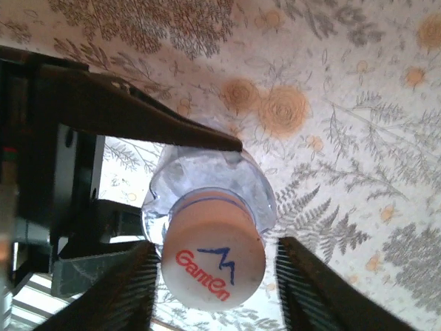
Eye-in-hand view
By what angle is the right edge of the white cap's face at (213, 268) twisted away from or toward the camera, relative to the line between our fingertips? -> Away from the camera by 4 degrees
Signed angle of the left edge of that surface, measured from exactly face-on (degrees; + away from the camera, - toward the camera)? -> -5
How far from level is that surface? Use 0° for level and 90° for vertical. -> 4 degrees
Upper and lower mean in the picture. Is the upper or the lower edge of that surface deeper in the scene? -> The lower edge
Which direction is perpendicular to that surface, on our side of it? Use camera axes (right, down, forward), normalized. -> [0.10, 0.25, -0.96]
